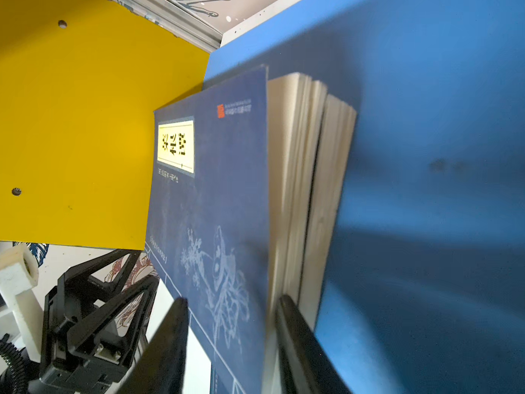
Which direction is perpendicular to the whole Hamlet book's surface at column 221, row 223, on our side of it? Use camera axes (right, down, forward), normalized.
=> [-0.81, 0.03, -0.59]
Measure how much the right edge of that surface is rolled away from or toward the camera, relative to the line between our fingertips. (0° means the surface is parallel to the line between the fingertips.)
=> toward by 61 degrees
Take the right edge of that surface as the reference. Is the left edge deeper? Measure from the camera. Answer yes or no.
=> yes
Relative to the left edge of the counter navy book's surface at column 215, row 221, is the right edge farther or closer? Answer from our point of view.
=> closer
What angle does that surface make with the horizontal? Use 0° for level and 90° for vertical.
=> 10 degrees
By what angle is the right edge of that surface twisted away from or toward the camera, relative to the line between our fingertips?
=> toward by 61 degrees
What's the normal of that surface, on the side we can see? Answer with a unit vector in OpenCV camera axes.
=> [-0.81, 0.03, -0.59]
